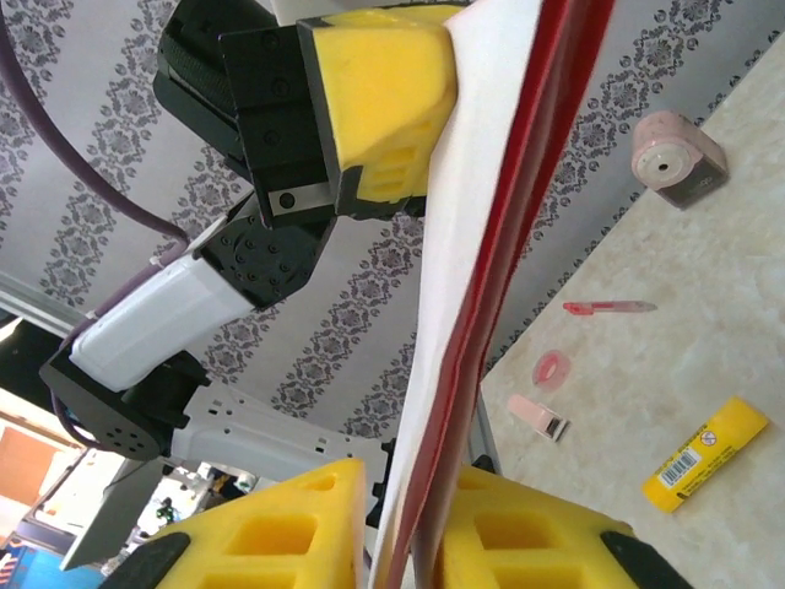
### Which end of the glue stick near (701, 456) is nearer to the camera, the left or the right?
right

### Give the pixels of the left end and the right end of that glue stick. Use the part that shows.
(651, 502) and (753, 409)

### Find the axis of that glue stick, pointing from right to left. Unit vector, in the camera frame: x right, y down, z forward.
[-0.56, 0.78, 0.28]

